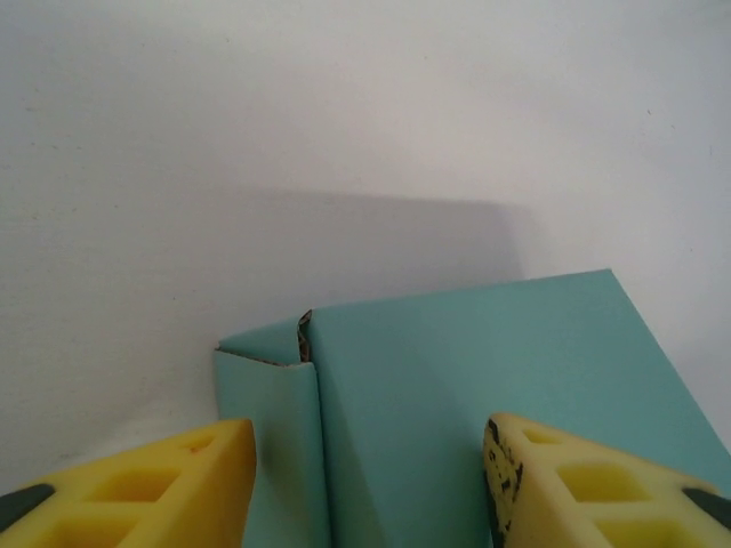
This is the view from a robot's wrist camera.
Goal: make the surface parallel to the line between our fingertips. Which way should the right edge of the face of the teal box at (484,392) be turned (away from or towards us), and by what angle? Turn it 30 deg towards us.
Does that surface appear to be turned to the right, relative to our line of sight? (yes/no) Yes.
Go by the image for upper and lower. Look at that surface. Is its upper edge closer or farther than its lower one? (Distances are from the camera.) Farther.
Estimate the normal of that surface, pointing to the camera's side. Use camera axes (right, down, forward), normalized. x=0.49, y=-0.47, z=-0.73
